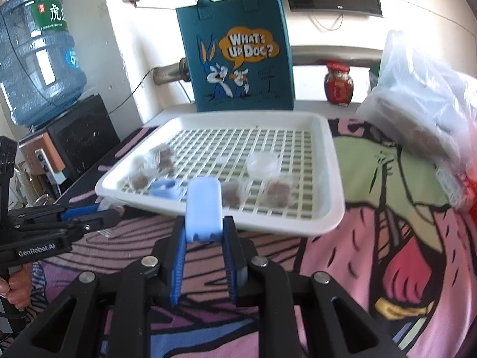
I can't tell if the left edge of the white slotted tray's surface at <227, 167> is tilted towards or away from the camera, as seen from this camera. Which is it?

away from the camera

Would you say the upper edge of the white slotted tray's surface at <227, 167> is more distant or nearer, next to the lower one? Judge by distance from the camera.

more distant

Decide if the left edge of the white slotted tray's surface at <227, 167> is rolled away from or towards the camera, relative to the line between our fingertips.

away from the camera

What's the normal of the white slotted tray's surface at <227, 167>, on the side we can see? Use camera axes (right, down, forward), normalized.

(-0.12, -0.77, -0.62)

